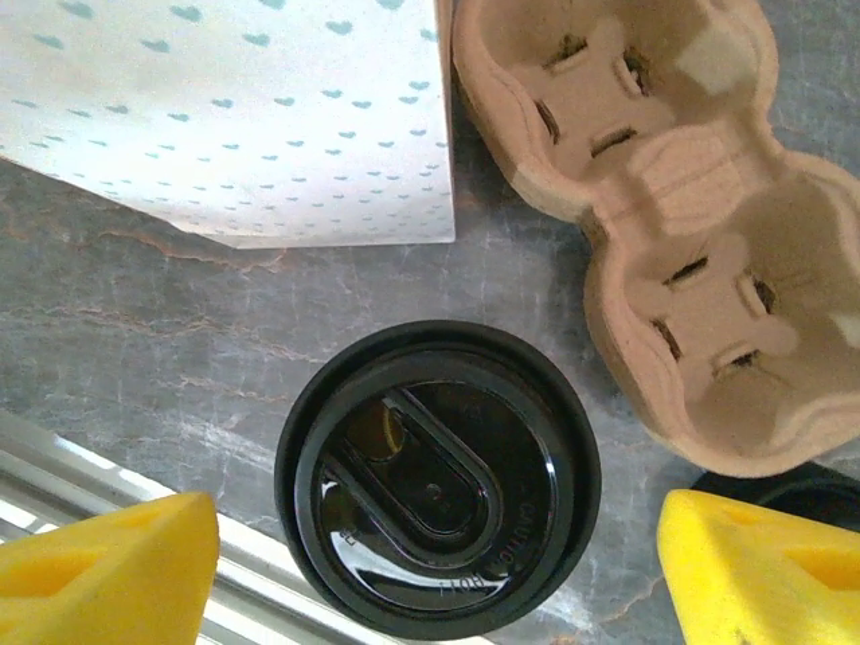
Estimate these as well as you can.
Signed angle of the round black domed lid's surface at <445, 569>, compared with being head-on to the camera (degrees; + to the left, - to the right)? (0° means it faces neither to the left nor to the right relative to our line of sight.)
4
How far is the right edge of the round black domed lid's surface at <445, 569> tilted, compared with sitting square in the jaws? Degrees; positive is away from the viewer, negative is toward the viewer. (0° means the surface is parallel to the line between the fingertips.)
-5
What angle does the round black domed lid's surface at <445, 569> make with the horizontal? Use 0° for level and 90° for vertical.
6 degrees
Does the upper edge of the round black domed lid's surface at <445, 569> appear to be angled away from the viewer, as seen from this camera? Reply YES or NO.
NO
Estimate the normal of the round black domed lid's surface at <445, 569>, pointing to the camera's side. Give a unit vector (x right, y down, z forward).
(-0.09, 0.08, -0.99)
